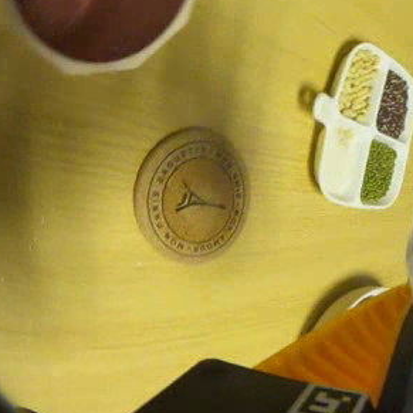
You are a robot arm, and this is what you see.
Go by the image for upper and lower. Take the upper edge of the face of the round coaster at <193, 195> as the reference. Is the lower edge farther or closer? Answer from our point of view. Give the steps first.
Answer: Normal (right, down, forward): x=0.65, y=0.15, z=-0.74
Result: farther
